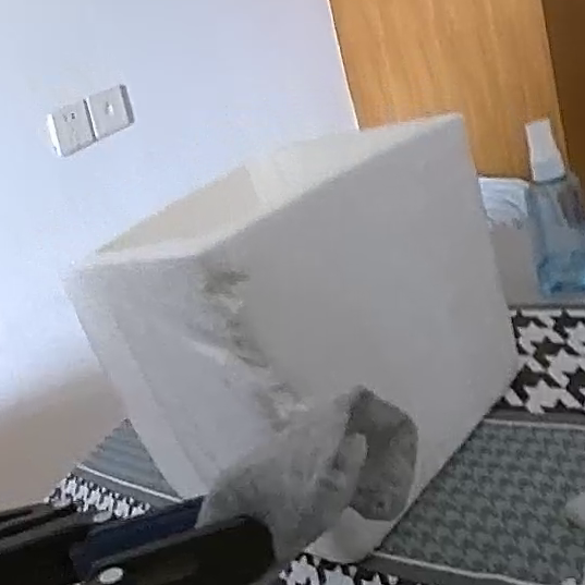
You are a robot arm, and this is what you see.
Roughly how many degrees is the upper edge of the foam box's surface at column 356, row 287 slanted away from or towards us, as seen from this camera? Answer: Towards by 1°.
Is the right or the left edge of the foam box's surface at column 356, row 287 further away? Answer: Right.
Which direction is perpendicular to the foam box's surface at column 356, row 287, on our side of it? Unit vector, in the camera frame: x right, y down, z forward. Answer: (0.62, 0.01, -0.78)
